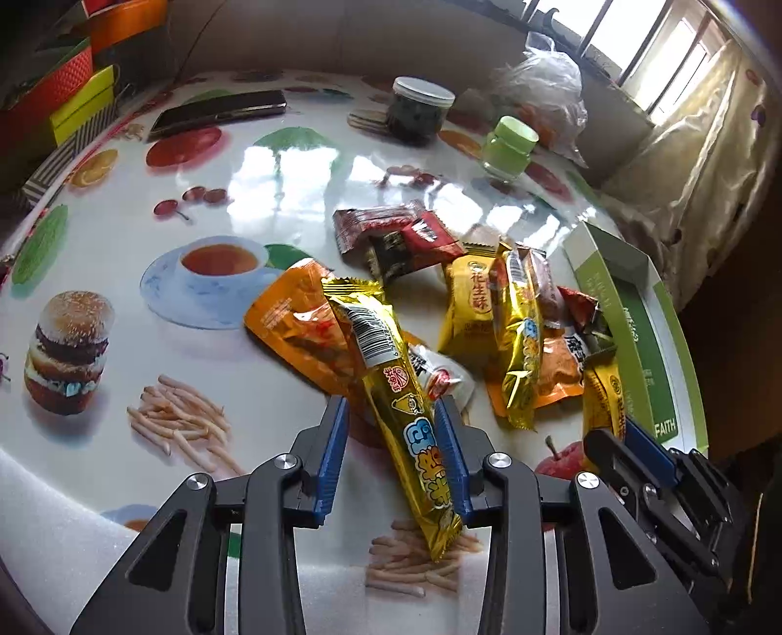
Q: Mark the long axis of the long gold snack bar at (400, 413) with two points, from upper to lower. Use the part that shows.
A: (350, 269) and (453, 555)
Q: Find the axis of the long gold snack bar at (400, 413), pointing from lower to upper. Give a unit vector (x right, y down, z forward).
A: [-0.33, -0.92, 0.22]
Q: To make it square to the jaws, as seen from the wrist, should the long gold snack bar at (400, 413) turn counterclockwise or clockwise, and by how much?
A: turn it 22° clockwise
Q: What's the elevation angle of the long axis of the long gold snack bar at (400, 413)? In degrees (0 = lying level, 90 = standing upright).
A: 10°
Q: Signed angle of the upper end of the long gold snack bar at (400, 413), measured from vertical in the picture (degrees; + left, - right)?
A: 20
